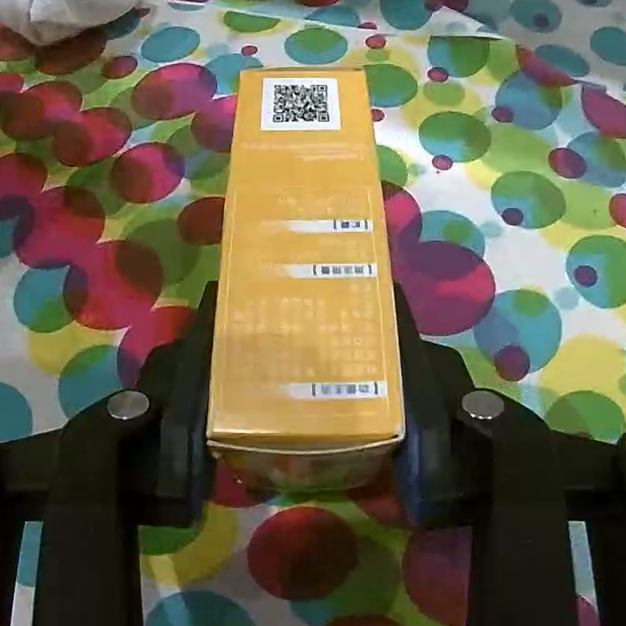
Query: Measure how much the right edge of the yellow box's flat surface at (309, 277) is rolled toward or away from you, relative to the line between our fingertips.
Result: Toward by 1°.
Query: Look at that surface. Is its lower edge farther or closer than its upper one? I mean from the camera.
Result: Closer.
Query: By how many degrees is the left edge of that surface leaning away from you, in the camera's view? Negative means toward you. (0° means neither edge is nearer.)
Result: 0
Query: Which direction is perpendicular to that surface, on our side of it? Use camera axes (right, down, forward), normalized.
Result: [0.00, -0.41, -0.91]
